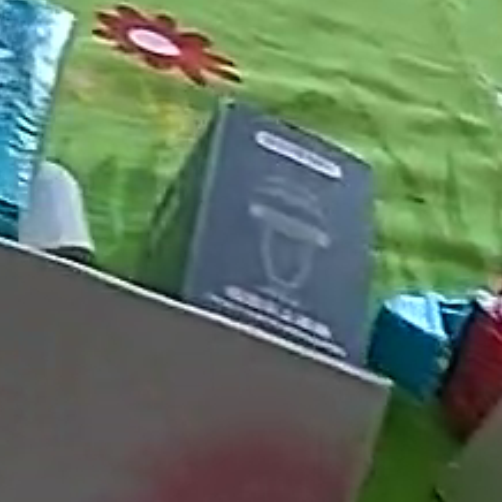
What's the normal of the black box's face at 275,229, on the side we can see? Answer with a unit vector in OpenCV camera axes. [0.42, -0.67, -0.61]
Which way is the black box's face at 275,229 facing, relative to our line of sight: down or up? Up.
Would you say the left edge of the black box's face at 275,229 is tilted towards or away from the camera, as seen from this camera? Towards.
